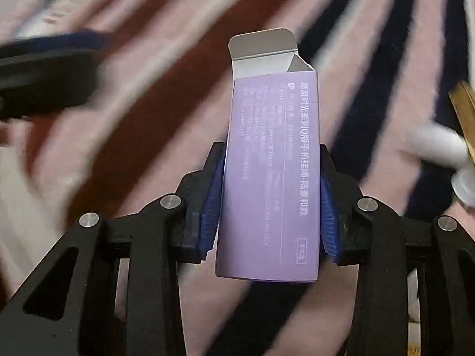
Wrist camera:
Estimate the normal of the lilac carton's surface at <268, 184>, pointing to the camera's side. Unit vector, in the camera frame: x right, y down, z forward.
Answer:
x=-0.26, y=-0.25, z=-0.93
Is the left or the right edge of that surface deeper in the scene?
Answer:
left
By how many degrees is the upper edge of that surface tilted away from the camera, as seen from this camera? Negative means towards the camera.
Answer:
13
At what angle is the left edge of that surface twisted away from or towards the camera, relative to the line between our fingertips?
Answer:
away by 10°
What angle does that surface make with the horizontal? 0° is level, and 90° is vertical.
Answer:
6°
